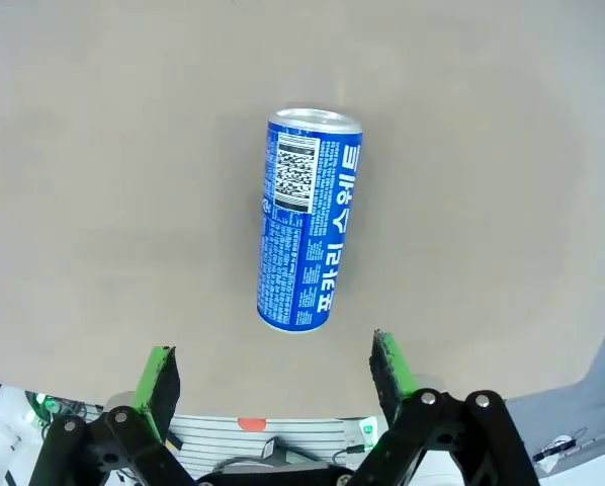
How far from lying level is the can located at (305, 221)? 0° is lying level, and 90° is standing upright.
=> 1 degree
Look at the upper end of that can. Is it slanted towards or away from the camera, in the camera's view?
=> towards the camera
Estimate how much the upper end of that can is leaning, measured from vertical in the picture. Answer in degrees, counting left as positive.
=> -8
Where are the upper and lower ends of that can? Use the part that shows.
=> (320, 110) and (288, 332)
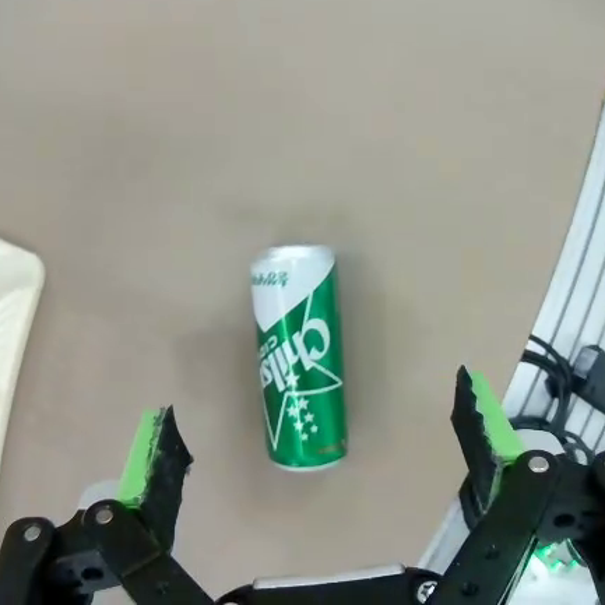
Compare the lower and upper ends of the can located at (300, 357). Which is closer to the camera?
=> the upper end
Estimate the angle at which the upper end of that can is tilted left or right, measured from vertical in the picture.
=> 4 degrees left
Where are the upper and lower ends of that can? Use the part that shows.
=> (293, 245) and (307, 469)
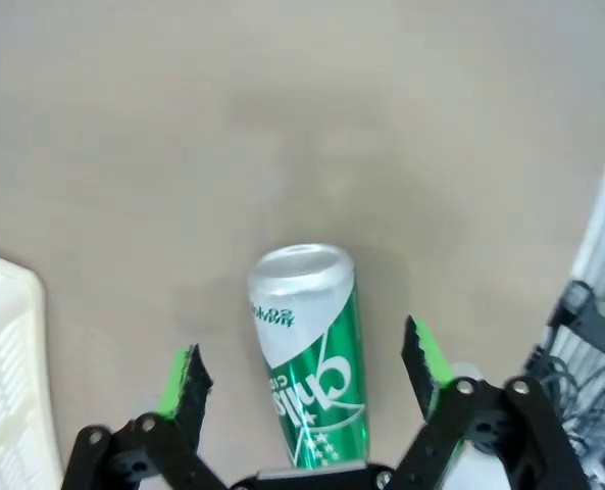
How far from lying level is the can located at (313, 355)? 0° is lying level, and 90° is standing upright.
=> 3 degrees
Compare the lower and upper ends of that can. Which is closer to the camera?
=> the upper end
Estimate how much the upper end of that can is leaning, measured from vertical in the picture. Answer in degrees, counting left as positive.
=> 9
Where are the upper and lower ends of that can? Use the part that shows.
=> (296, 245) and (329, 465)
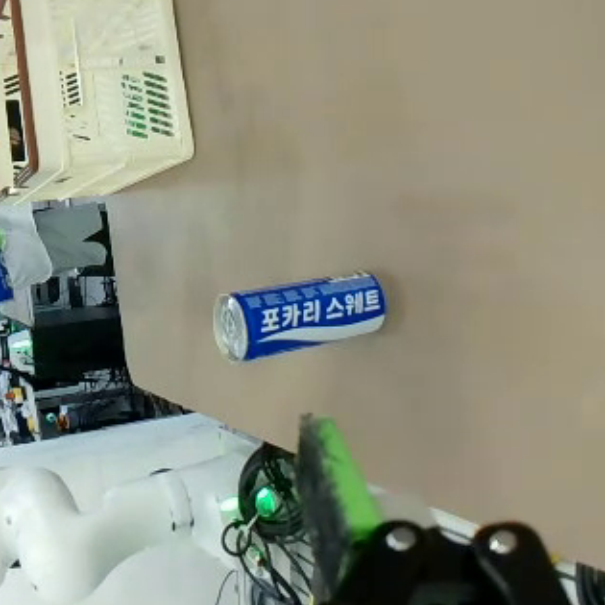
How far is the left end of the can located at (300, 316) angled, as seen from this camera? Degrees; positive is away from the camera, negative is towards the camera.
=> -26
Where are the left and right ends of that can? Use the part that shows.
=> (214, 332) and (385, 299)
